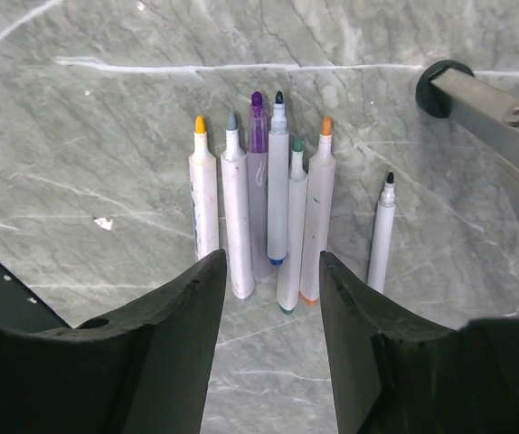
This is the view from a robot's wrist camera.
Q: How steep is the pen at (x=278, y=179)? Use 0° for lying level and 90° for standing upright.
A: 2 degrees.
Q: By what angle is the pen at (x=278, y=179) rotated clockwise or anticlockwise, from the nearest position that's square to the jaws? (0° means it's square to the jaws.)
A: 1 degree clockwise.
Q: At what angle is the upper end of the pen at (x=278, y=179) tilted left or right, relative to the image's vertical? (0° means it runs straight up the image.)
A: 0 degrees.
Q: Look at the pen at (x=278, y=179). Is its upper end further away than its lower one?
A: No.
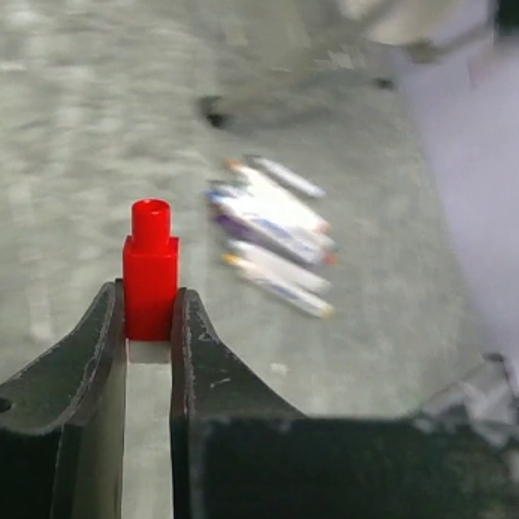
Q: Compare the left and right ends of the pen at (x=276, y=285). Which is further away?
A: The right end.
